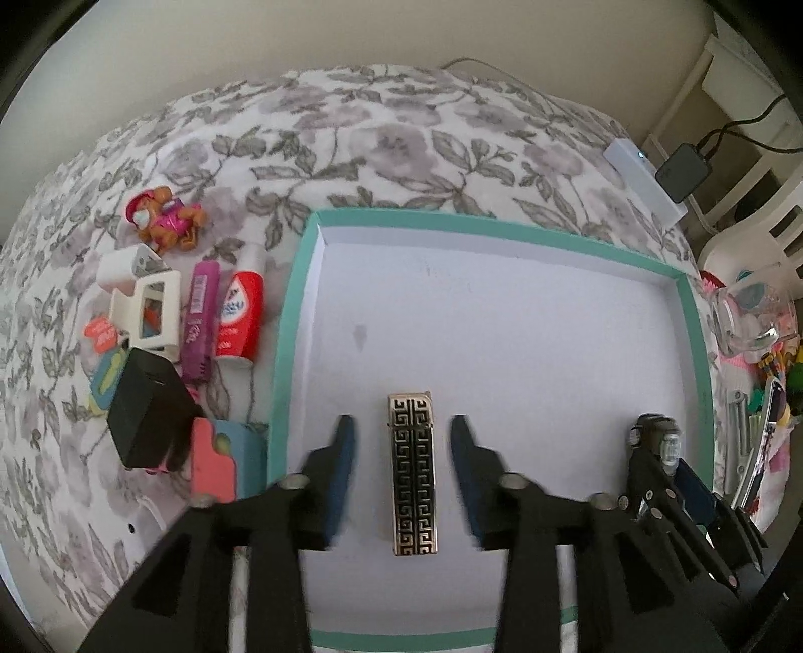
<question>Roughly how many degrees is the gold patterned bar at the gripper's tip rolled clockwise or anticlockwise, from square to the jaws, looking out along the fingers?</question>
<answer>2° anticlockwise.</answer>
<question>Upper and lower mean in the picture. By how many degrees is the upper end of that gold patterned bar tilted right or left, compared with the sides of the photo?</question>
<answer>2° left.</answer>
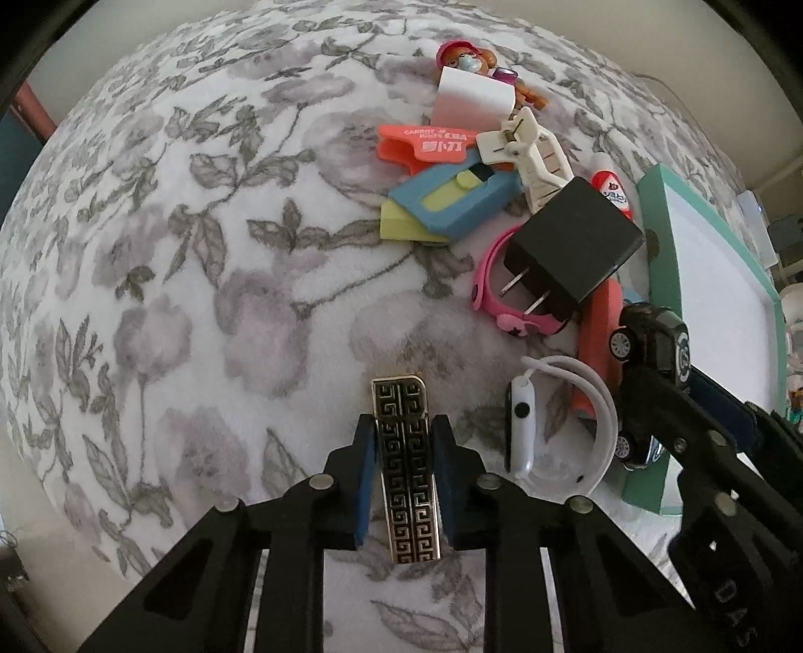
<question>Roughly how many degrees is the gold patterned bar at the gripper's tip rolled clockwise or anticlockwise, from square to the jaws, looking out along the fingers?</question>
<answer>6° anticlockwise.</answer>
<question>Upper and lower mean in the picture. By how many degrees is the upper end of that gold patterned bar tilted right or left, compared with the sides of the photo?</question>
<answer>6° left.</answer>
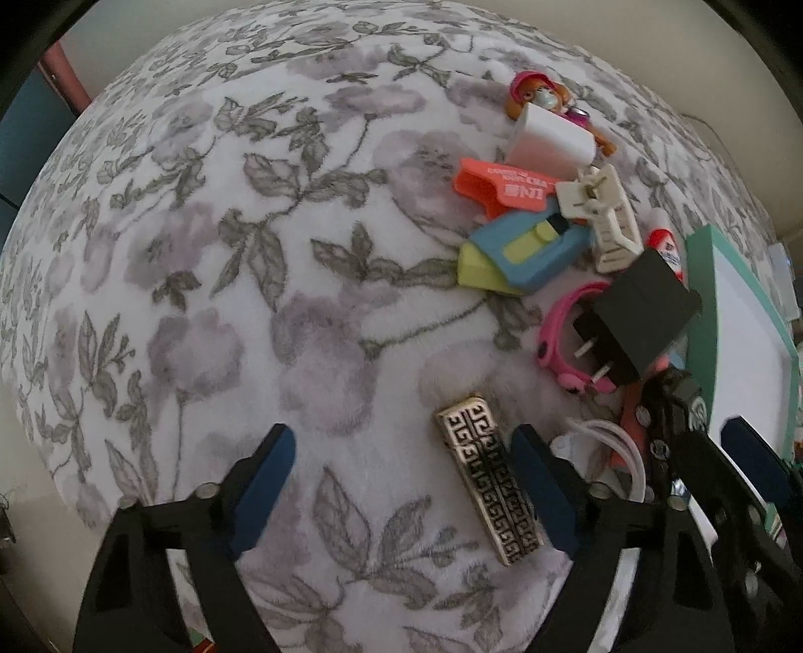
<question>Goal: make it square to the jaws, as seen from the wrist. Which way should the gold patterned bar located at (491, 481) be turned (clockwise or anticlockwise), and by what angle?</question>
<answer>Turn it 25° clockwise.</answer>
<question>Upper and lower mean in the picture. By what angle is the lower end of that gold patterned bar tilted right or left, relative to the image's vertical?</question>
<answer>22° right.</answer>
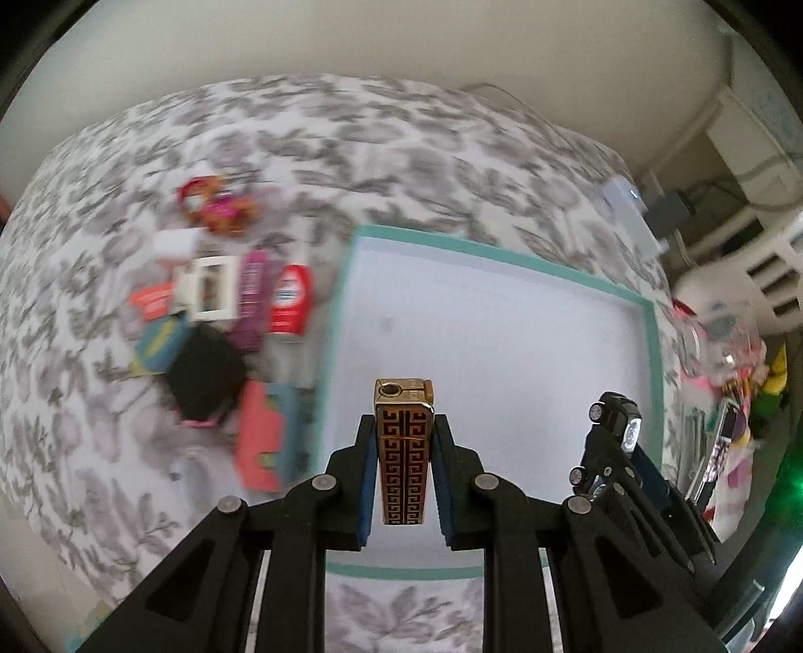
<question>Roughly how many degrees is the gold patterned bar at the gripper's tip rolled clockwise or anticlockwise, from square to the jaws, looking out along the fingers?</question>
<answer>2° anticlockwise.</answer>
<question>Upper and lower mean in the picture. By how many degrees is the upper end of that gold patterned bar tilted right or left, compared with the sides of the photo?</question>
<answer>1° left.</answer>
